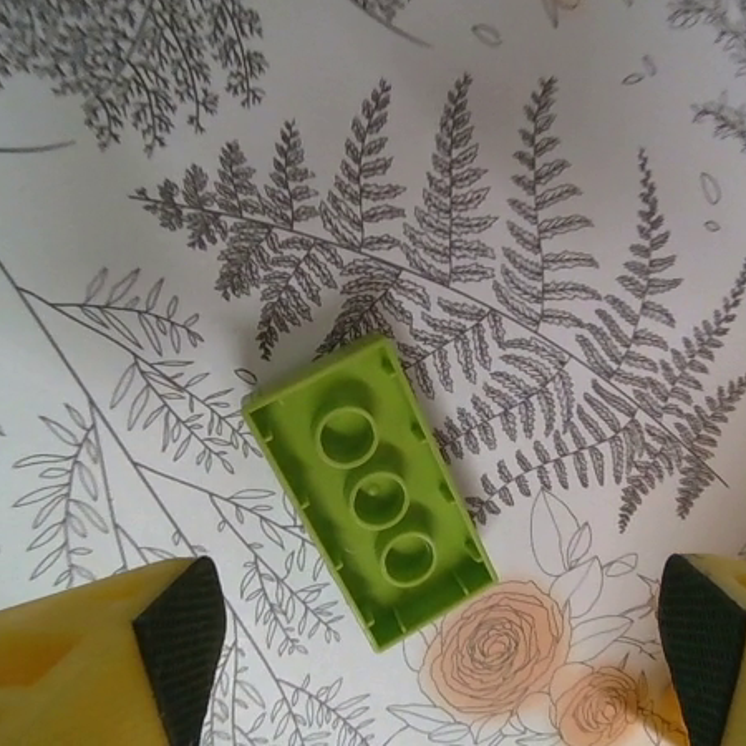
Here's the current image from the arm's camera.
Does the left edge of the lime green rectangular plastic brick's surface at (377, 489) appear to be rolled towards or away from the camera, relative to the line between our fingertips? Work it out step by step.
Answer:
Normal (right, down, forward): [0.22, 0.22, -0.95]
Line between the fingertips: [1.00, -0.01, -0.10]
Result: towards
